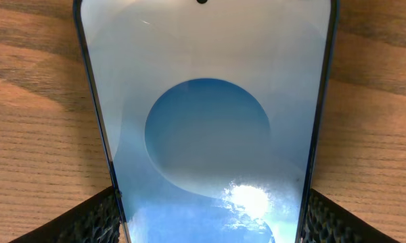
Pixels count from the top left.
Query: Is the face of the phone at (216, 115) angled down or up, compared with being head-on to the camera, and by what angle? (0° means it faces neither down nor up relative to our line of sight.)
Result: 17° down
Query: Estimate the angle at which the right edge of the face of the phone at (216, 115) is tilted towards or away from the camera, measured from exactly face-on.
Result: 0°
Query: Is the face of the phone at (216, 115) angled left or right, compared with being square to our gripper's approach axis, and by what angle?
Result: 1° left
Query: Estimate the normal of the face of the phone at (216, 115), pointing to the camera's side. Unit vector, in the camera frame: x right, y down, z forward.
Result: x=-0.06, y=0.32, z=-0.95
